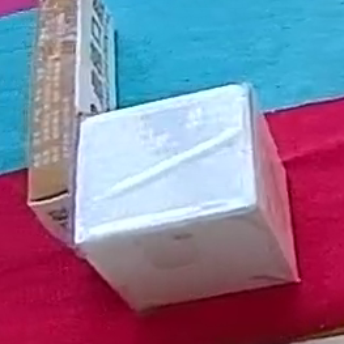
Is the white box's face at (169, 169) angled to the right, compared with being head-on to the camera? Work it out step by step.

Normal (right, down, forward): [-0.34, -0.53, -0.77]
Result: no

